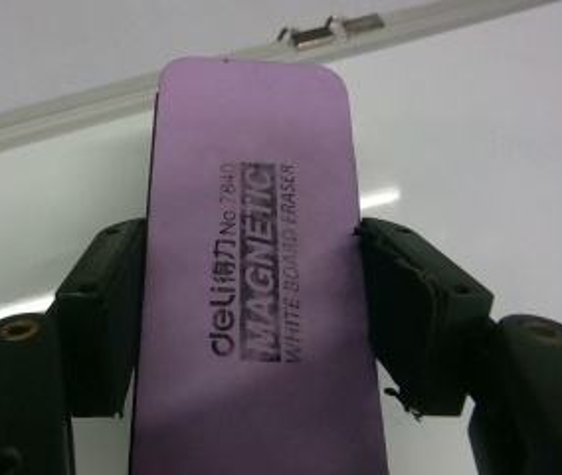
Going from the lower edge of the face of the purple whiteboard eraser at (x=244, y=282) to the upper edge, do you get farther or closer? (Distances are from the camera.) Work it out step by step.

Normal (right, down, forward): (0.21, -0.35, -0.92)
Result: farther

